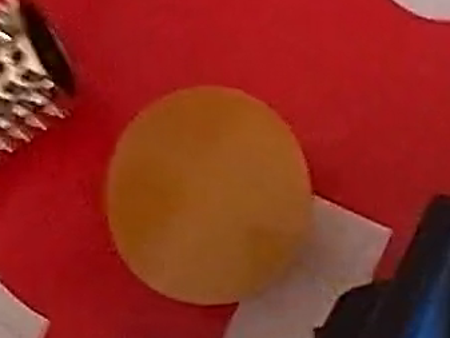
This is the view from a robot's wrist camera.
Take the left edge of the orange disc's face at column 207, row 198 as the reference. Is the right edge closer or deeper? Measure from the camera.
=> closer
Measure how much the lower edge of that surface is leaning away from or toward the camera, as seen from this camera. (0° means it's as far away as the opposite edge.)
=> 10 deg toward
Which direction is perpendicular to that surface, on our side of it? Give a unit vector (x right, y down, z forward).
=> [-0.28, -0.20, -0.94]
